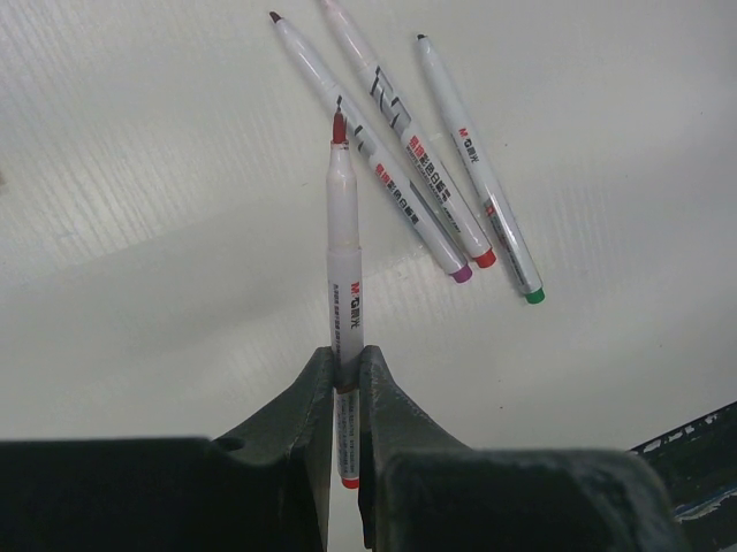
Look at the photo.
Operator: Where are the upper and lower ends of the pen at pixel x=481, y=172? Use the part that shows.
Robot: x=417, y=35 and x=539, y=302
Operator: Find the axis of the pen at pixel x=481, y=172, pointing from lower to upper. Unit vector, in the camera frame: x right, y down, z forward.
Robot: [-0.49, -0.81, -0.32]
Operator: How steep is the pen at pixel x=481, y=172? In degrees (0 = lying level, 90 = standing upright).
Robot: 2°.
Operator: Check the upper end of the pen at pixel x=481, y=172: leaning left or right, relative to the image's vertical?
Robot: Left.
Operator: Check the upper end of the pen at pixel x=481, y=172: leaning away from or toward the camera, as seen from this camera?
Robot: Toward the camera.
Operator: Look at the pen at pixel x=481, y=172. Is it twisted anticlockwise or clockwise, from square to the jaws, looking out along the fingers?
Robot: Anticlockwise.
